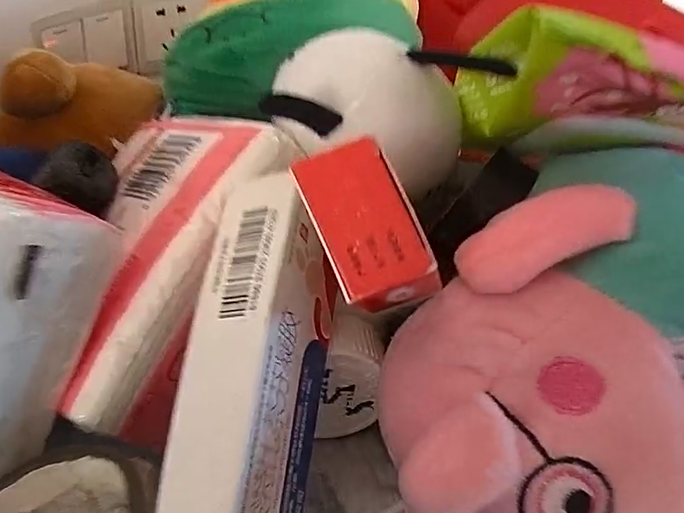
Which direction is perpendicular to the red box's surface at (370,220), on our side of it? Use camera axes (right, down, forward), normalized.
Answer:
x=-0.19, y=-0.34, z=-0.92
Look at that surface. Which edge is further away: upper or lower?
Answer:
the upper edge
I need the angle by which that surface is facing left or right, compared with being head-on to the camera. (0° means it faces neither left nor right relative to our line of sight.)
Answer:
left by 8°
